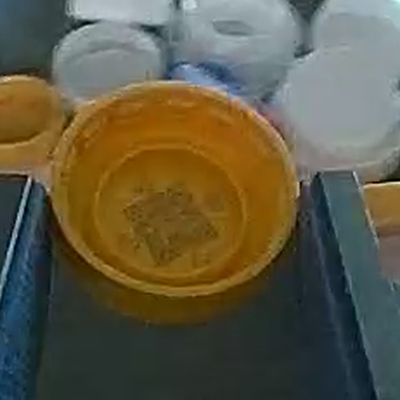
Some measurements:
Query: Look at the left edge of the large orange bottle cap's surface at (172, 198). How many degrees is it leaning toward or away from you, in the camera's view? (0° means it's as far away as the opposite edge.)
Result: Toward me by 2°.
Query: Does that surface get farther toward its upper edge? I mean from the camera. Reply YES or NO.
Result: YES
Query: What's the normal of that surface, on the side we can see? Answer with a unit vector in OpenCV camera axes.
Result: [0.05, -0.29, -0.96]
